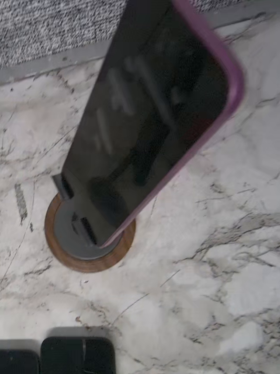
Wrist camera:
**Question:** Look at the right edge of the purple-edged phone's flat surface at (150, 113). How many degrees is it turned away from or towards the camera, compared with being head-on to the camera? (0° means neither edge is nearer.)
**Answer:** Towards by 46°

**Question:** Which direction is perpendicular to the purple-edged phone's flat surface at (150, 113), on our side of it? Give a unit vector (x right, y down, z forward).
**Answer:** x=-0.73, y=0.24, z=-0.64

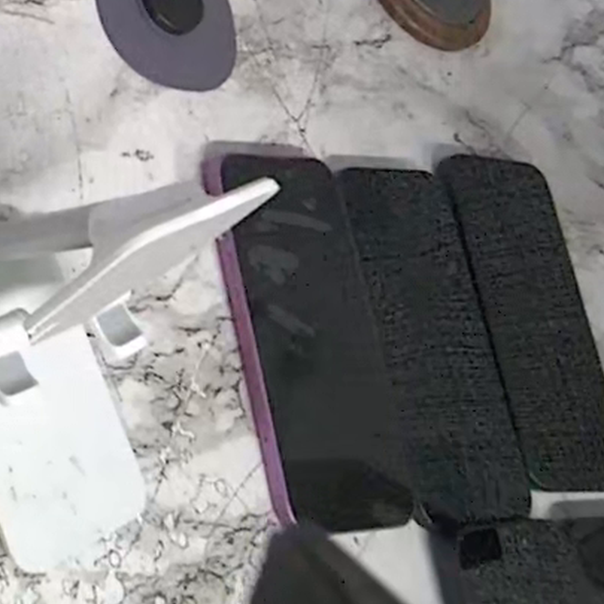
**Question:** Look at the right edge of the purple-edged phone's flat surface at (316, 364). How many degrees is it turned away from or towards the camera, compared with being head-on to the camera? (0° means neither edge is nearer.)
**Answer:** Away by 48°

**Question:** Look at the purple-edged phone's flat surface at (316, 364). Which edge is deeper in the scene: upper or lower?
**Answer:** Upper

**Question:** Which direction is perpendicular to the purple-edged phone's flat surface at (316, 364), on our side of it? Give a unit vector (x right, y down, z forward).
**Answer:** x=0.72, y=-0.18, z=-0.67

